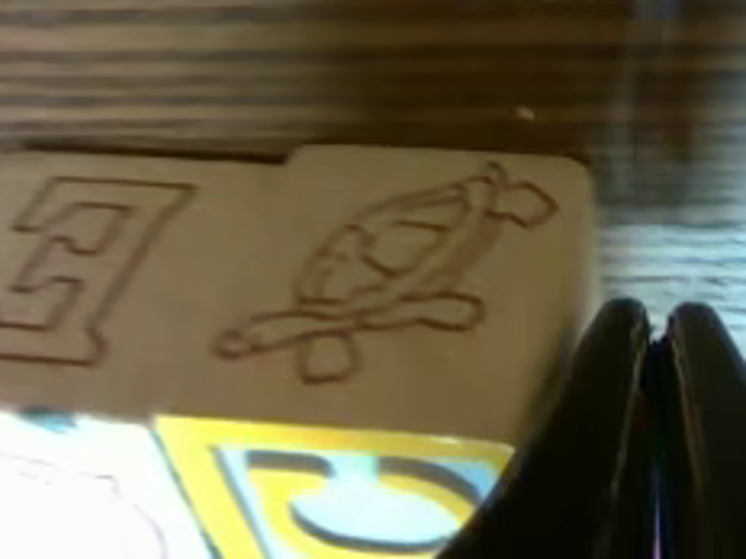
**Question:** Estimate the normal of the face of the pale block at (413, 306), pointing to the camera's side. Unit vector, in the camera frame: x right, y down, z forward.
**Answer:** x=-0.23, y=-0.63, z=-0.74

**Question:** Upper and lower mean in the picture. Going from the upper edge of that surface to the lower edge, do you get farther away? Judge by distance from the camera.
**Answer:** No

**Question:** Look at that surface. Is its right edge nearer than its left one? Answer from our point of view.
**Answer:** Yes

